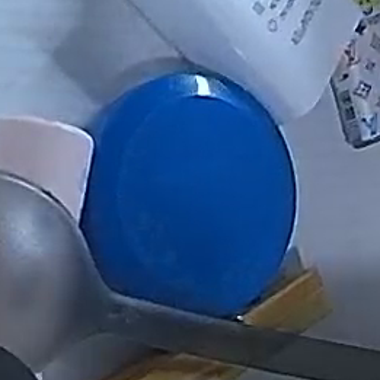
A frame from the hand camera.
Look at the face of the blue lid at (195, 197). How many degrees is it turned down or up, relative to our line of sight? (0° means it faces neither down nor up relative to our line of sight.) Up by 7°.
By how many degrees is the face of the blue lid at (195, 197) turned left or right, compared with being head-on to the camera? Right by 33°.
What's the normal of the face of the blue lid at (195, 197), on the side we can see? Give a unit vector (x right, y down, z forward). x=0.54, y=-0.11, z=-0.83
